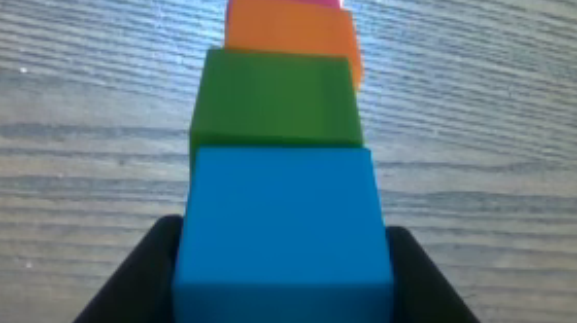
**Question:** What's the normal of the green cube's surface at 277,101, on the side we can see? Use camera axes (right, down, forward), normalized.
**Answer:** (0.04, -0.76, -0.65)

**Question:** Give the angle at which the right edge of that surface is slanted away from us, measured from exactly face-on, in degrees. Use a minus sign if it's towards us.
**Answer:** 3

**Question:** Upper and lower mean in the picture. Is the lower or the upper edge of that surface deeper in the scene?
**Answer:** The upper edge

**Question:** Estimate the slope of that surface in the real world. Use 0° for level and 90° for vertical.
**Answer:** 85 degrees

